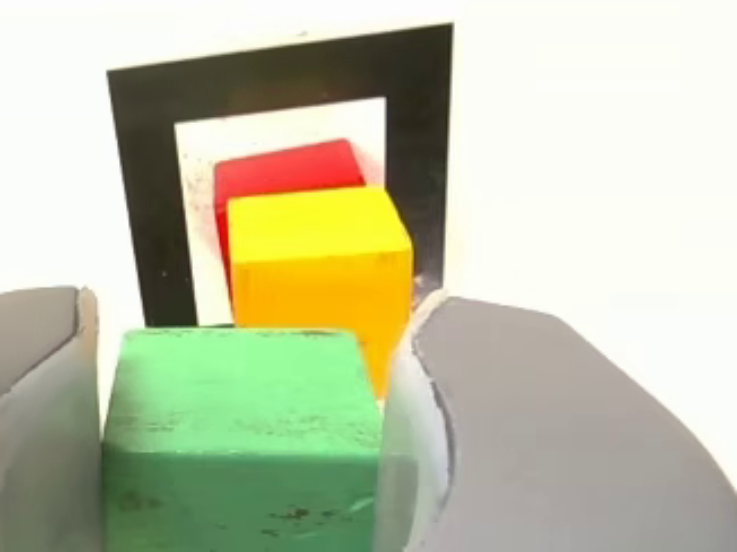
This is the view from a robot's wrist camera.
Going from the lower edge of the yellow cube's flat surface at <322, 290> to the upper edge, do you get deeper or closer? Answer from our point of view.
Closer.
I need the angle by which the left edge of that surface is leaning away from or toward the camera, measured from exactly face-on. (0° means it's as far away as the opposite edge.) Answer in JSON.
{"direction": "toward", "degrees": 7}
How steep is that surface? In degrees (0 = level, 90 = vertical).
1°.
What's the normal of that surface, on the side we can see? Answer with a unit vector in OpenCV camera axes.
x=0.15, y=0.44, z=-0.88
